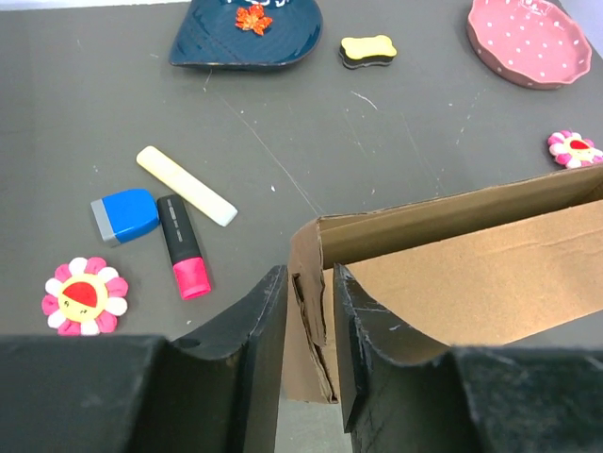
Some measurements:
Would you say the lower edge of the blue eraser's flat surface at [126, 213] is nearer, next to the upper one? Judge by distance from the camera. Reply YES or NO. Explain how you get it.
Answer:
Normal (right, down, forward): [0.22, -0.40, -0.89]
Result: YES
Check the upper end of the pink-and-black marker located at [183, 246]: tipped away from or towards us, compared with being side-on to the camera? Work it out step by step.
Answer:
Ends: upper [168, 195]; lower [197, 296]
Axis, lower to upper (right, down, forward): [-0.37, -0.86, 0.36]
Result: away from us
